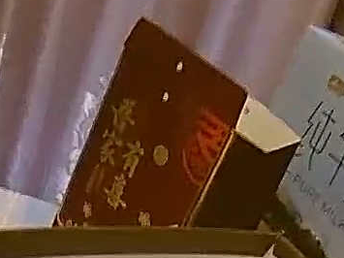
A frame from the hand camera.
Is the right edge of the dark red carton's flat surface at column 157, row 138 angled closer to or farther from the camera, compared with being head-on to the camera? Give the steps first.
Normal (right, down, forward): x=-0.72, y=-0.09, z=-0.69
Result: Closer to the camera.

